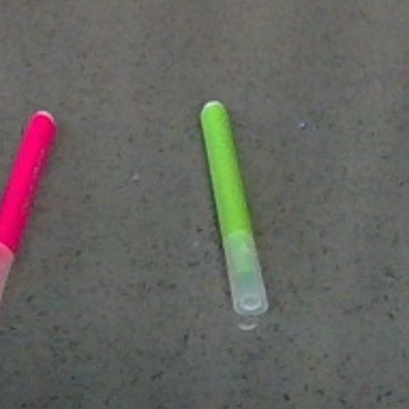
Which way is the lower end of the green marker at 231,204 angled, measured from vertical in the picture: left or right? right
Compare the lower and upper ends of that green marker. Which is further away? the upper end
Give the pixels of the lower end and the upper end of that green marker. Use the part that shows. 252,315 and 210,101
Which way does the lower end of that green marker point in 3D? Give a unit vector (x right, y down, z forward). [0.10, 0.72, -0.68]
